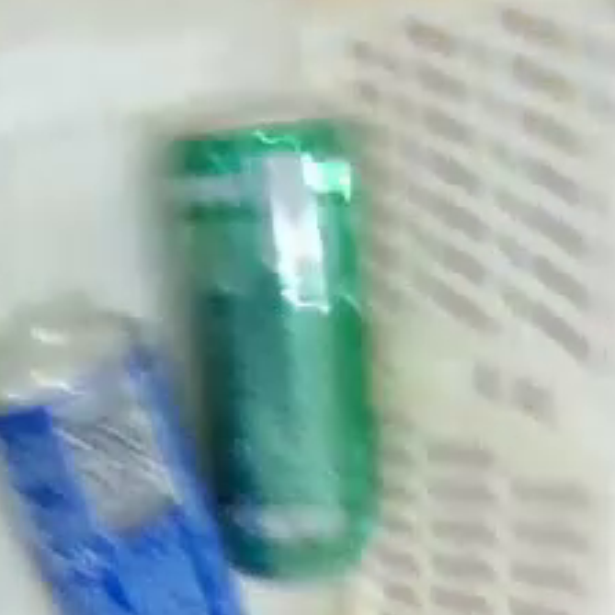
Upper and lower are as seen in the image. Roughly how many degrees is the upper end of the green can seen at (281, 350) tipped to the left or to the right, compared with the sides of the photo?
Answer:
to the left by 6°
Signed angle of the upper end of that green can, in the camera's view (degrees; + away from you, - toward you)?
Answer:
-5
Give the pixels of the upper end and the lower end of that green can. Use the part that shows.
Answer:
(249, 124) and (300, 578)
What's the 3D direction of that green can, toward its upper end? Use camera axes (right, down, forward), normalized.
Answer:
[-0.10, -0.99, -0.04]
